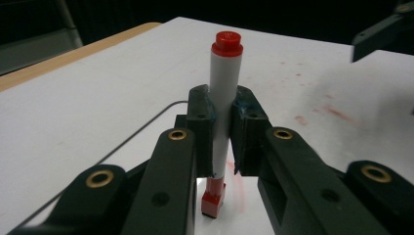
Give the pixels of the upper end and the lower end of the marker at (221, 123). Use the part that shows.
(228, 31) and (214, 217)
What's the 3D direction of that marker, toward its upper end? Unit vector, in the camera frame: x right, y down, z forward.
x=0.03, y=-0.86, z=-0.50
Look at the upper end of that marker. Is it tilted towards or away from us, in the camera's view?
Towards
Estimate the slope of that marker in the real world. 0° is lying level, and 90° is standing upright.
80°
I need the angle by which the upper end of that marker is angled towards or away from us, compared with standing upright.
10° away
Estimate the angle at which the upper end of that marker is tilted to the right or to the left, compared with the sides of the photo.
4° right
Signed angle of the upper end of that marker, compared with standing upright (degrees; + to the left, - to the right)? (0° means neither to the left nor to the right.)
-1
